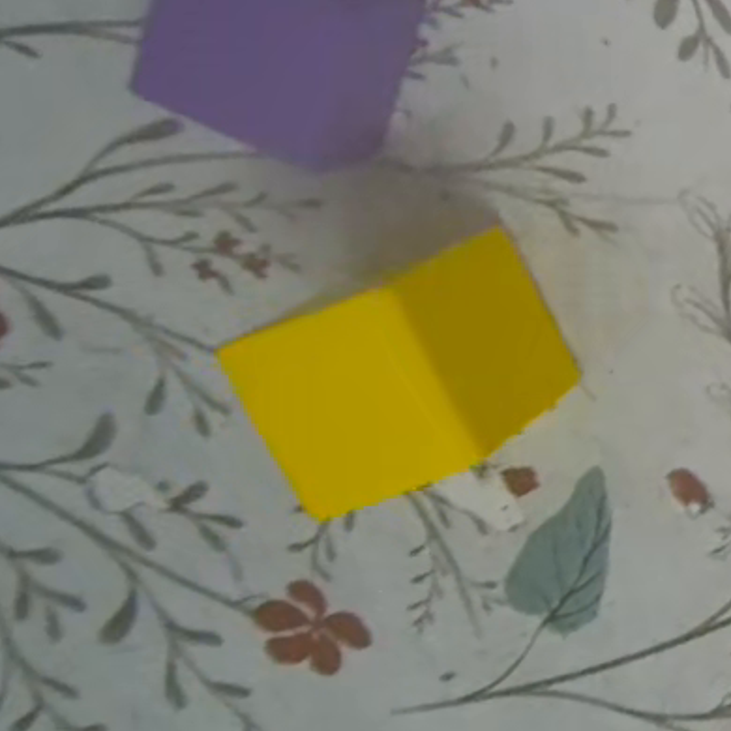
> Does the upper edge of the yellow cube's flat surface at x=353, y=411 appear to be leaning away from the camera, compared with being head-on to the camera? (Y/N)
N
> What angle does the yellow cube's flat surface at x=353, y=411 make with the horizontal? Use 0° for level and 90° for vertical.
2 degrees
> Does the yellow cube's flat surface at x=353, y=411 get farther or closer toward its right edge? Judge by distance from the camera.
closer
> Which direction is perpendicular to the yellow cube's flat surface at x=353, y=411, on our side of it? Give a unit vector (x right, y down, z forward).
[-0.56, 0.40, -0.72]
